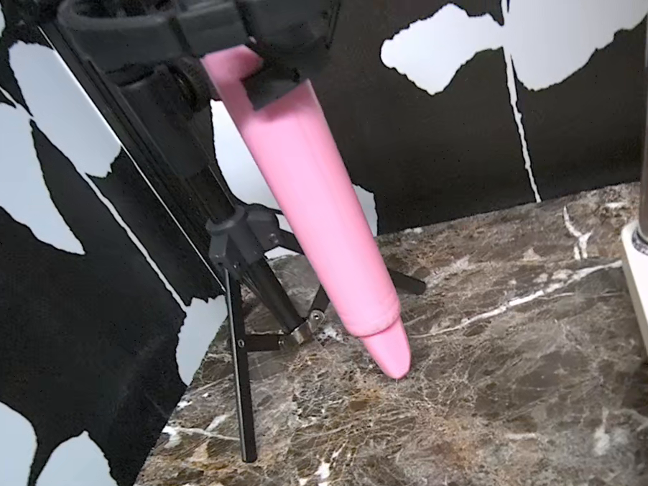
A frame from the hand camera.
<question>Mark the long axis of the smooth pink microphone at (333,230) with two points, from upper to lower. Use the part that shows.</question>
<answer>(242,39) and (402,376)</answer>
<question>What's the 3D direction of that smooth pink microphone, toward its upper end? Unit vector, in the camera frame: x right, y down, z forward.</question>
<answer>x=-0.41, y=-0.84, z=-0.35</answer>
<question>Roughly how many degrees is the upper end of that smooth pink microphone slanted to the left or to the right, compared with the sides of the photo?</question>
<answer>25 degrees left.</answer>
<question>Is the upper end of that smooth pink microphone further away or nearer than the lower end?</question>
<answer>Nearer.</answer>
